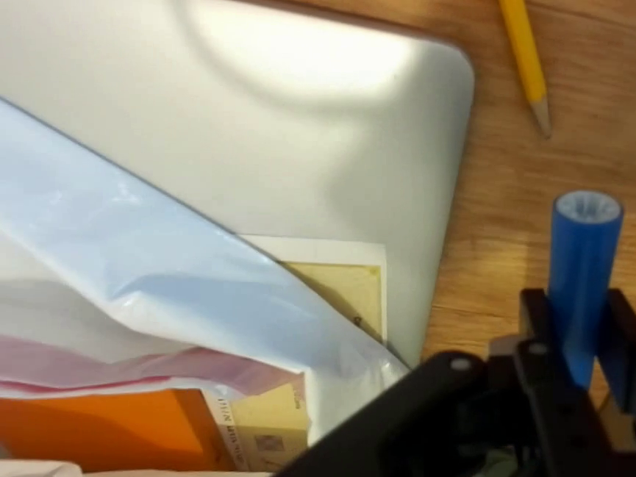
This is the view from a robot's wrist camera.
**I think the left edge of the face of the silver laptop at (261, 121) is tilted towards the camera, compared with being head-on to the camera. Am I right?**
Nope.

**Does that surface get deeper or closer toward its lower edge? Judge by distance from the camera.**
Deeper.

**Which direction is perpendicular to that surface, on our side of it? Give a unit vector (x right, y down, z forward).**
[-0.19, 0.53, -0.83]

